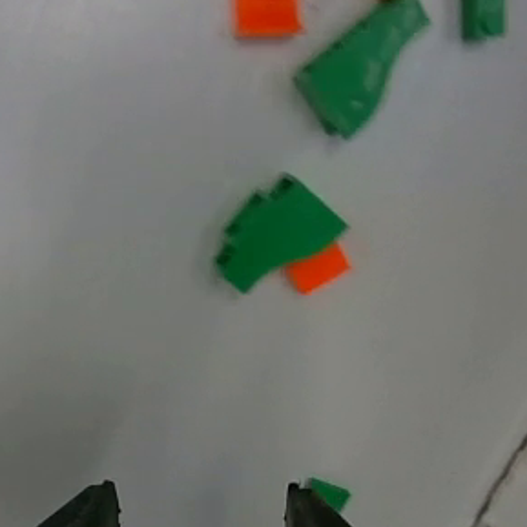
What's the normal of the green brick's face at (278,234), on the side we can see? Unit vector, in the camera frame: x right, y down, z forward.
x=0.18, y=0.28, z=-0.94
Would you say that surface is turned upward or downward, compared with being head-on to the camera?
down
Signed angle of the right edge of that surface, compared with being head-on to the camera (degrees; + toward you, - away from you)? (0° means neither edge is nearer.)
-12
